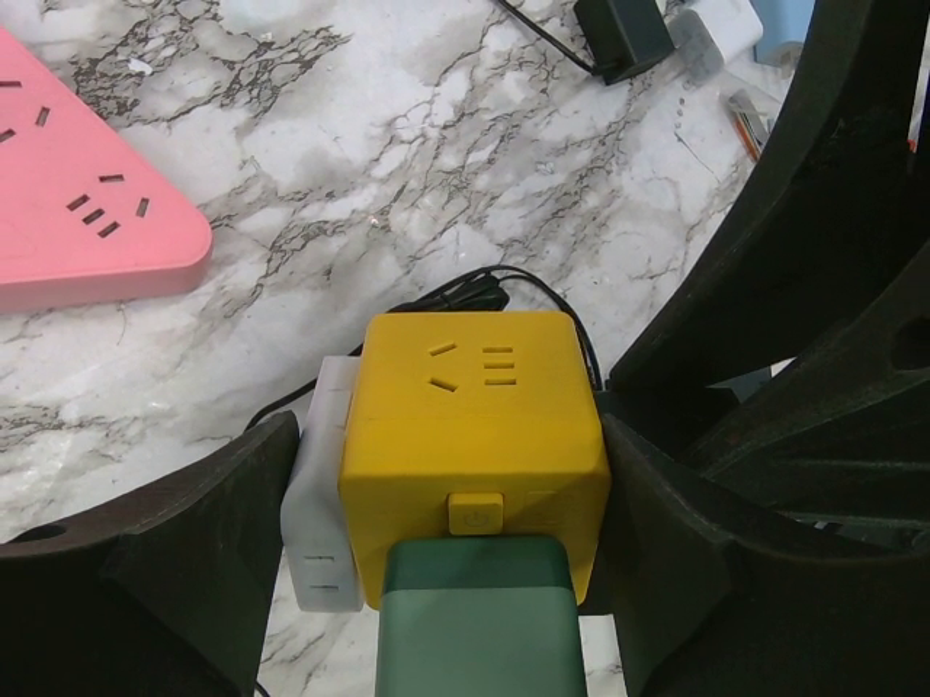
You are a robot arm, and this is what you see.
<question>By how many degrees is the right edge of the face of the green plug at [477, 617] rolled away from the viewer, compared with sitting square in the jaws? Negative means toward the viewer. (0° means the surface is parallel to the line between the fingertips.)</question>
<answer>-1</answer>
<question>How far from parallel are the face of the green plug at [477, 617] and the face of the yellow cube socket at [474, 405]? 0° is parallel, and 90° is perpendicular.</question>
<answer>4°</answer>
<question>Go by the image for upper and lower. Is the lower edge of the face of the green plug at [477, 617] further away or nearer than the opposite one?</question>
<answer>nearer</answer>
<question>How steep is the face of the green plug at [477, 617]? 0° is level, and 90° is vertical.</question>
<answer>49°</answer>
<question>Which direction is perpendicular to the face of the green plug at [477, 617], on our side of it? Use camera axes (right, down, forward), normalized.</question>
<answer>(-0.02, -0.74, -0.67)</answer>
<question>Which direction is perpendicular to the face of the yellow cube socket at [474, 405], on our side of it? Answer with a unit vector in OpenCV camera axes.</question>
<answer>(0.00, -0.78, -0.62)</answer>
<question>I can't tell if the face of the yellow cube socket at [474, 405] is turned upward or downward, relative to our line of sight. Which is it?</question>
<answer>up</answer>
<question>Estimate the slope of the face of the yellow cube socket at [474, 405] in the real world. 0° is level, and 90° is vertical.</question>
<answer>51°</answer>
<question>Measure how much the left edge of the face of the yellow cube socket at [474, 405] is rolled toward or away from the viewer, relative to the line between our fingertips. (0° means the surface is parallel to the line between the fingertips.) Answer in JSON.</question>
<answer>{"direction": "none", "degrees": 0}</answer>
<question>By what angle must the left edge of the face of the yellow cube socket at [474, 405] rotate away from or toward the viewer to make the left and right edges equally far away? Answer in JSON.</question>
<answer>{"turn": "away", "degrees": 1}</answer>
